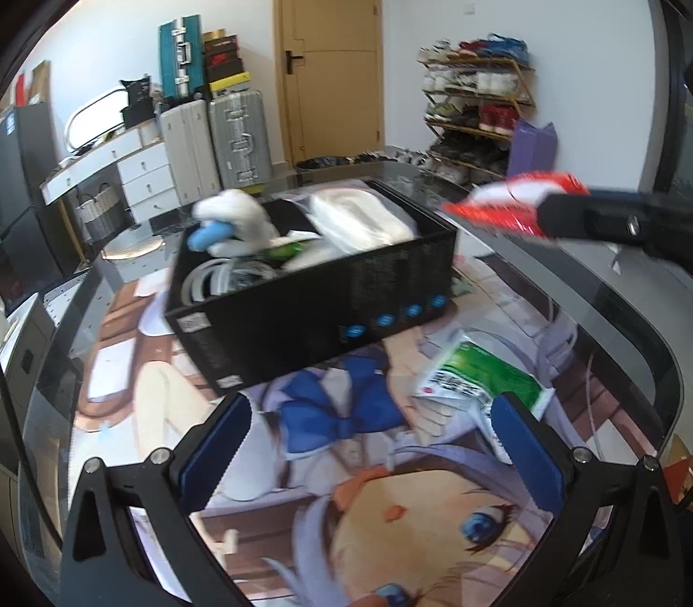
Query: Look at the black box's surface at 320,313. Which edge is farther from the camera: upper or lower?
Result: the lower edge
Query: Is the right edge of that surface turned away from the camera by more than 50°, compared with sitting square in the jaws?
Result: no
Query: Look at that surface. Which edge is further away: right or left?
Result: the right edge
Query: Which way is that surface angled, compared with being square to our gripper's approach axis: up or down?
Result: down
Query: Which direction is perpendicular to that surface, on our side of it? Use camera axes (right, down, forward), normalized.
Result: (0.38, 0.57, -0.73)
